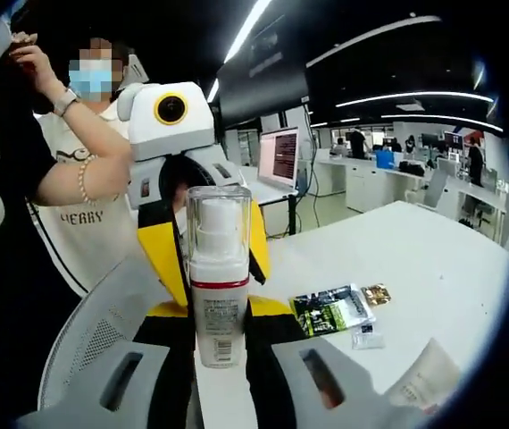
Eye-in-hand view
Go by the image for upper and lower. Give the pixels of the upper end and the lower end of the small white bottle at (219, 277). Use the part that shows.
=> (220, 186) and (218, 367)
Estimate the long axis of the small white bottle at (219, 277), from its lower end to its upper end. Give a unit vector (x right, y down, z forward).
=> (0.04, -0.99, -0.13)
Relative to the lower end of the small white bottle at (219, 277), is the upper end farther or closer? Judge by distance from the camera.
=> closer
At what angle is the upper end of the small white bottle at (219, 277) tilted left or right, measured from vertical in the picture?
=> right by 1°
